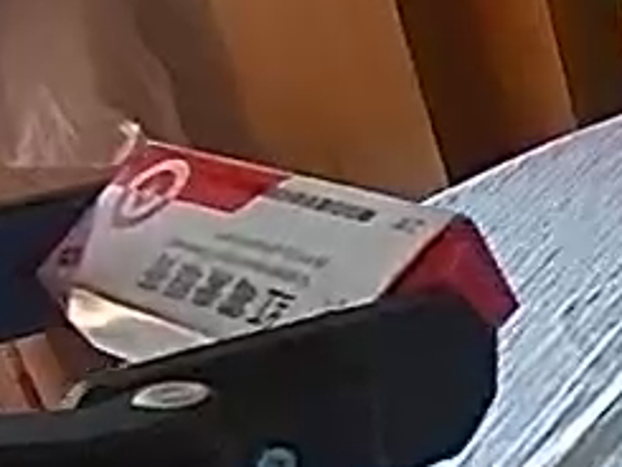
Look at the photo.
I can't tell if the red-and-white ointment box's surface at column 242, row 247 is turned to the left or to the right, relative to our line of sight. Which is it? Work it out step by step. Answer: Normal (right, down, forward): [-0.52, -0.65, -0.55]
Result: to the left
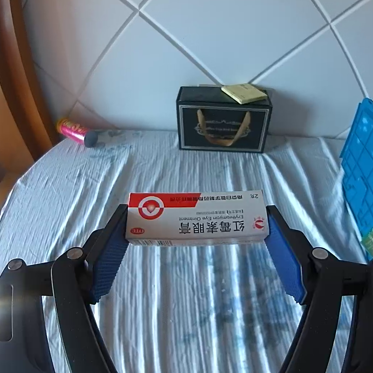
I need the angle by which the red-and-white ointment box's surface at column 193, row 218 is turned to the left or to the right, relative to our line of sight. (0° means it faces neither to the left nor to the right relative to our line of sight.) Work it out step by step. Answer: Normal (right, down, forward): [-0.05, -0.43, -0.90]
Result: 1° to the left
